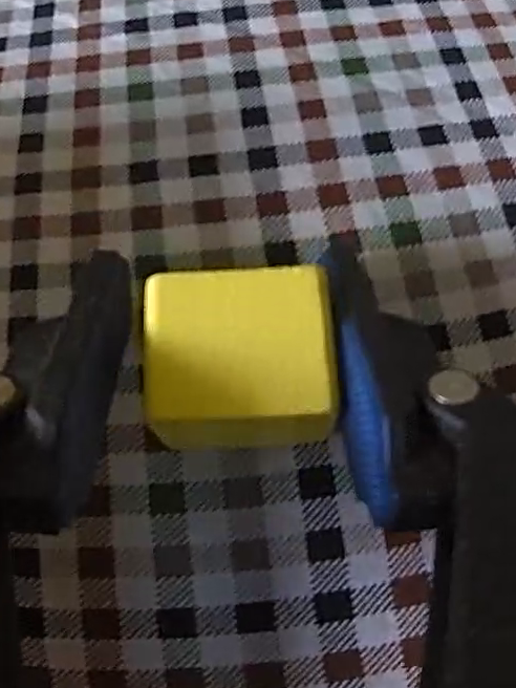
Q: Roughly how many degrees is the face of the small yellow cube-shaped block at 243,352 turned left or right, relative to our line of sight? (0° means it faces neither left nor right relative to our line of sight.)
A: 0 deg
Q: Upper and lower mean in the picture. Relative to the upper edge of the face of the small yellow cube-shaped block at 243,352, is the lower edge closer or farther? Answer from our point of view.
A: Closer
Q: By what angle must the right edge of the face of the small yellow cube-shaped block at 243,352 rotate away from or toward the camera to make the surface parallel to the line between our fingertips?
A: Turn it away from the camera by 3 deg
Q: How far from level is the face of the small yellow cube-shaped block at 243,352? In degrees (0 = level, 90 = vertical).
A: 6 deg
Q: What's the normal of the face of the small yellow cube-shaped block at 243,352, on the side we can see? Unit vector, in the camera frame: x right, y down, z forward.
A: (0.03, -0.19, -0.98)
